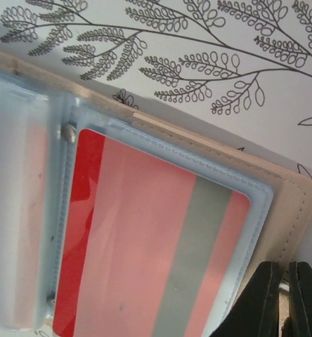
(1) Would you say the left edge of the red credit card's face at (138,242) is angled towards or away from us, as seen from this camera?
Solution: away from us
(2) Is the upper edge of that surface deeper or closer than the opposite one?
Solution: closer
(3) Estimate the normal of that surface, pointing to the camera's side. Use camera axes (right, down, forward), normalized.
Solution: x=-0.53, y=0.26, z=-0.81
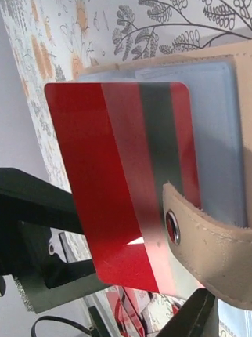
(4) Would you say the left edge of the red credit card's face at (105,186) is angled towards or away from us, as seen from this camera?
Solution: away from us
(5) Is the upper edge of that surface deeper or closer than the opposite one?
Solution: closer
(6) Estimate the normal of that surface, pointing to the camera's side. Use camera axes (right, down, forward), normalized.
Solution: x=-0.37, y=0.37, z=-0.85
